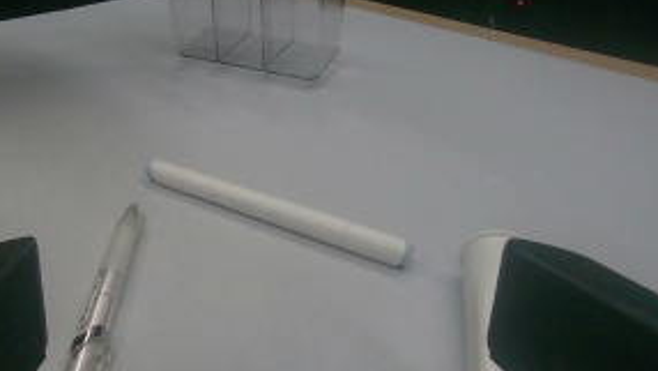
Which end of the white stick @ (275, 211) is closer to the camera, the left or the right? Right
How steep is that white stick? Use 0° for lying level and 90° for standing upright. 0°
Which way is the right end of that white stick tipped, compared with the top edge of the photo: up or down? Down
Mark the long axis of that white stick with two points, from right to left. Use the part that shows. (410, 257) and (147, 168)
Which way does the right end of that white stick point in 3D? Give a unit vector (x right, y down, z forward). [0.92, 0.28, -0.29]
